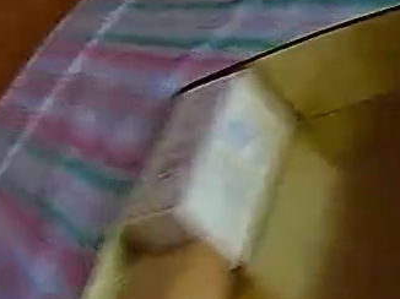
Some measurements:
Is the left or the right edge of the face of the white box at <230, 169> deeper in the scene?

The right edge.

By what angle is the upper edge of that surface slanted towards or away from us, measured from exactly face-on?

17 degrees away from us.

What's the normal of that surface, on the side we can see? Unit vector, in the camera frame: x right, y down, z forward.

(0.59, -0.24, -0.77)

